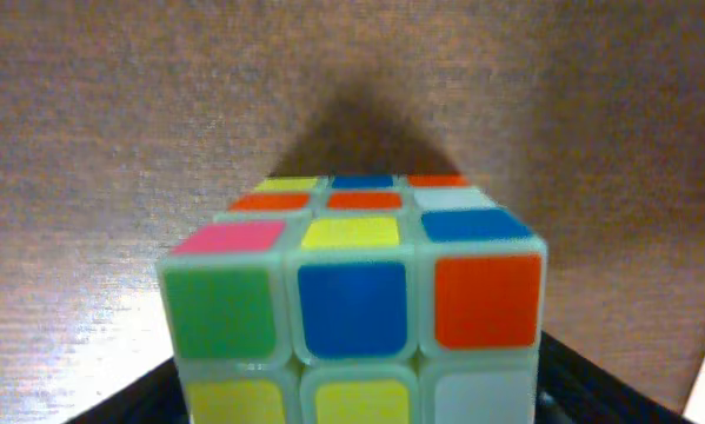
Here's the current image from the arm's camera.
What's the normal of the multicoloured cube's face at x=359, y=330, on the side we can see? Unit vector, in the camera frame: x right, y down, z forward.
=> [-0.05, 0.27, -0.96]
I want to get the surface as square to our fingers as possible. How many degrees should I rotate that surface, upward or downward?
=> turn it down by 10 degrees
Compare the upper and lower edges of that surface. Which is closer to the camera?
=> upper
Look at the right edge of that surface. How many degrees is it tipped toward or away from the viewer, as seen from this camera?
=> toward by 2 degrees
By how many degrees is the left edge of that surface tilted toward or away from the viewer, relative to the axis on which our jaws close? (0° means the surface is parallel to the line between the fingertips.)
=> toward by 1 degree
